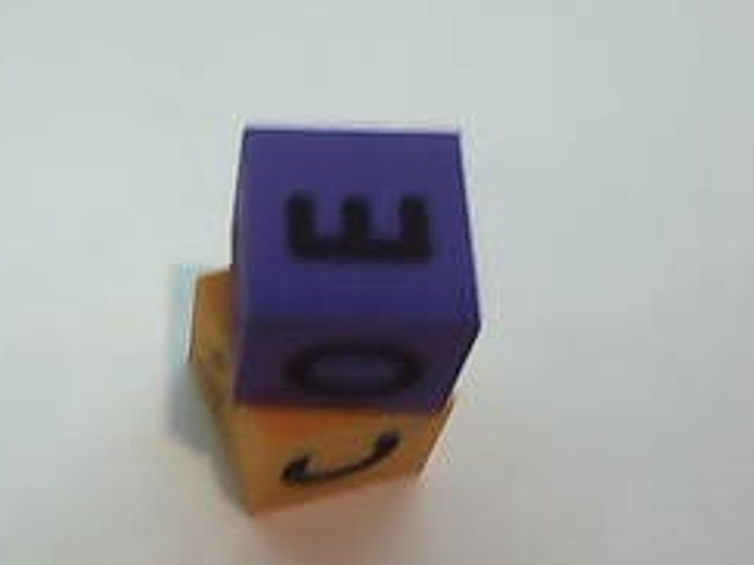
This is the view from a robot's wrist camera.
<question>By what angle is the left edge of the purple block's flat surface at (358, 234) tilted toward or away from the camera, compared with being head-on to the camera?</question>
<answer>toward the camera by 9°</answer>
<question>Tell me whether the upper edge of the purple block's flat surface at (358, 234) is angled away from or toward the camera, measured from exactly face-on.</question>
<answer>away from the camera</answer>
